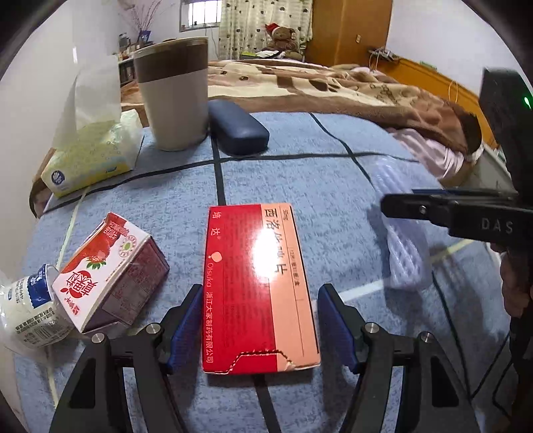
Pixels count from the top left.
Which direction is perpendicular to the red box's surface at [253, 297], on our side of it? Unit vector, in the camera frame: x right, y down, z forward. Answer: x=0.01, y=-0.65, z=-0.76
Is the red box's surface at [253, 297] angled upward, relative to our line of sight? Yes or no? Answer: yes
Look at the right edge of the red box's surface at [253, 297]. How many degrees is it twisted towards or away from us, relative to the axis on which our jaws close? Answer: towards us by 1°
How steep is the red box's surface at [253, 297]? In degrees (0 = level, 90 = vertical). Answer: 3°
